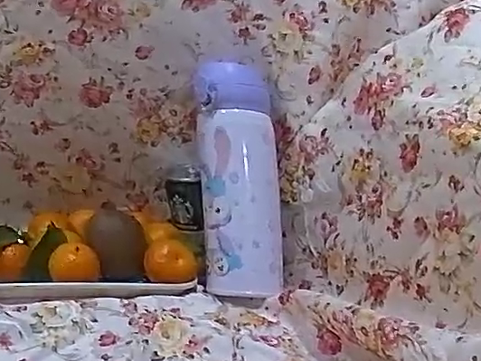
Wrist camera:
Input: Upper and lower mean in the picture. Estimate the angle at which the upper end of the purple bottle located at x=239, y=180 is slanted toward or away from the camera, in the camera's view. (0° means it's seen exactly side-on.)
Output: 6° away from the camera
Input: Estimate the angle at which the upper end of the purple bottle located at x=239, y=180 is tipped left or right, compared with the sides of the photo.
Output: 5° left
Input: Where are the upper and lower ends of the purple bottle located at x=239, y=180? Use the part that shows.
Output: x=224, y=61 and x=245, y=301
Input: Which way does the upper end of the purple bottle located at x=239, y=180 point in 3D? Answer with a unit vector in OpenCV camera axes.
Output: (-0.03, -0.99, 0.11)
